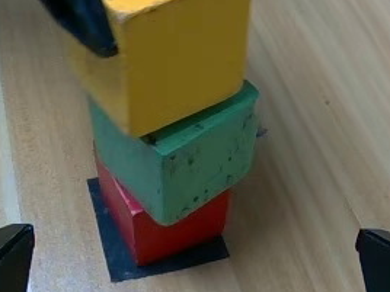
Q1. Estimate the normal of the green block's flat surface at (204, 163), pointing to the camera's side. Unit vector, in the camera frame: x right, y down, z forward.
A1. (0.62, 0.54, -0.58)

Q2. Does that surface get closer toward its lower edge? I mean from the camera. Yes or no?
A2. no

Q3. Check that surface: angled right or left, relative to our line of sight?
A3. right

